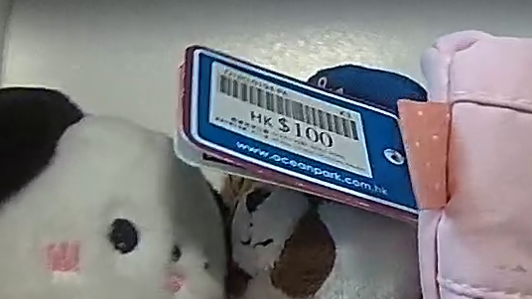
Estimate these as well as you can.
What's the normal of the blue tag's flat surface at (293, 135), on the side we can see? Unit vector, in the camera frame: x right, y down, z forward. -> [0.38, -0.62, -0.69]
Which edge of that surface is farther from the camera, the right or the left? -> The right edge
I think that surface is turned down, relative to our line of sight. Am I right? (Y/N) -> N
